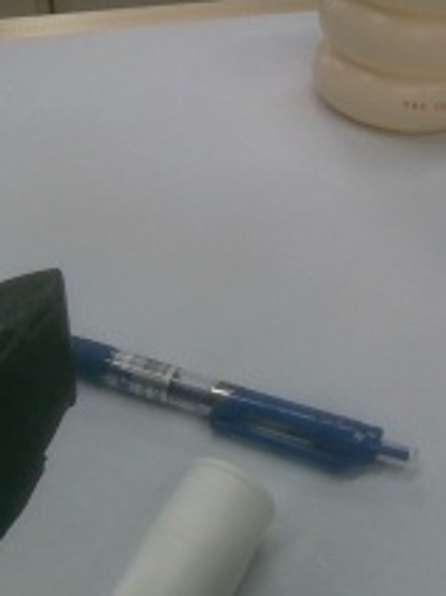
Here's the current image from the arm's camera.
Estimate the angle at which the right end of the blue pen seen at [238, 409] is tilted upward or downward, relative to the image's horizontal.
Down by 19 degrees

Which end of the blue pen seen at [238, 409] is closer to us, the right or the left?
Right

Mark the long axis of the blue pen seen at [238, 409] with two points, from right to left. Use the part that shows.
[410, 467] and [67, 351]

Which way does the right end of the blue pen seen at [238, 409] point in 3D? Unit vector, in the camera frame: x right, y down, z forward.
x=0.93, y=0.29, z=-0.24

